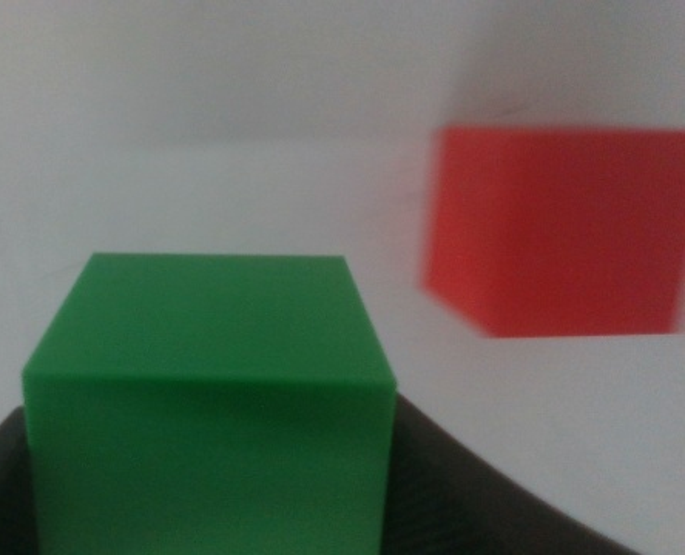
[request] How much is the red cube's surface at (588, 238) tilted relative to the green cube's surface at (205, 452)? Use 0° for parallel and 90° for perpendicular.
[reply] 1°.
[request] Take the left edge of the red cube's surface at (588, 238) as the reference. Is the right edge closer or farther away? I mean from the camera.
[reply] Farther away.
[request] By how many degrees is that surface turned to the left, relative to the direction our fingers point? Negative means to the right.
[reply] 1
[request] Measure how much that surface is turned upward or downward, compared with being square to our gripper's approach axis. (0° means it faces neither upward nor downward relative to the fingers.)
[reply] 8° up.
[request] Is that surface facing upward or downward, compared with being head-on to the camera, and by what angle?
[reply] 12° down.
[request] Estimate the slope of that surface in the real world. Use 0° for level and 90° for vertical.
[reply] 3°.
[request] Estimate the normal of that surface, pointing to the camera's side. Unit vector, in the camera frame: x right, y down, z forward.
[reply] [0.19, 0.23, -0.95]
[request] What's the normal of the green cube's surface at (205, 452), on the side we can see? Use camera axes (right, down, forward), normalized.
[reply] [0.20, 0.22, -0.95]
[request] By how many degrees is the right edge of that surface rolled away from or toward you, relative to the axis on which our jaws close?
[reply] 0°.
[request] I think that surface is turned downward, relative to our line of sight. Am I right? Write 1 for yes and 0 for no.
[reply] 1
